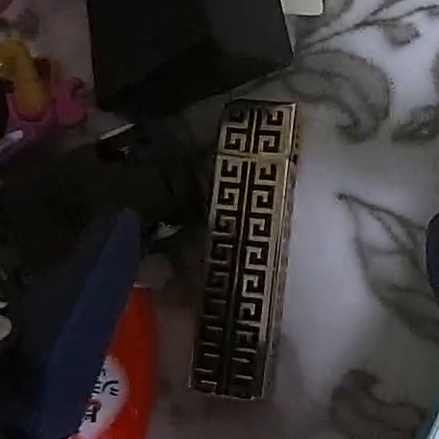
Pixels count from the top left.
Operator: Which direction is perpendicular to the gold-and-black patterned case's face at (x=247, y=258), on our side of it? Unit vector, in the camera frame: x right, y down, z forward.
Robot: [-0.24, -0.10, -0.97]
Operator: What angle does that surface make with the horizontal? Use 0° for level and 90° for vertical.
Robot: 1°
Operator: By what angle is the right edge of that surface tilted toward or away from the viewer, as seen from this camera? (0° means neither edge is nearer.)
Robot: 11° toward the viewer
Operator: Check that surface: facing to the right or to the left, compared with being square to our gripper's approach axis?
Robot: to the left
